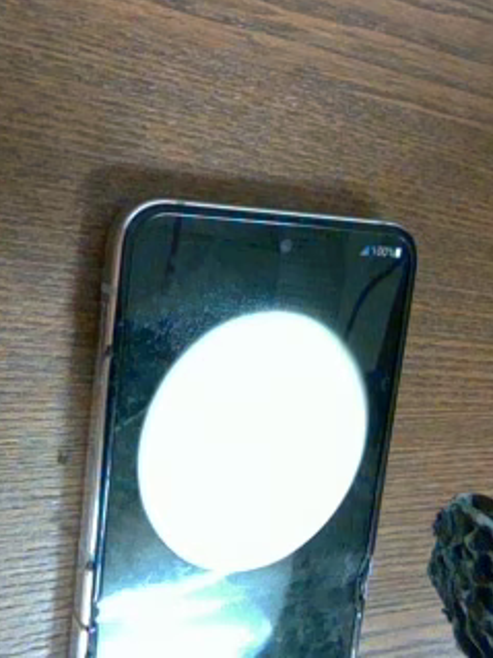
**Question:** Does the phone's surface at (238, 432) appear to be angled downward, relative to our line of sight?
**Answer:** Yes.

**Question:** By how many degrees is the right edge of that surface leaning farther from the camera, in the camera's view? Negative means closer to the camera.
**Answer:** 32

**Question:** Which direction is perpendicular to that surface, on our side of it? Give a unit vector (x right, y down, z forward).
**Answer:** x=0.52, y=0.22, z=-0.83

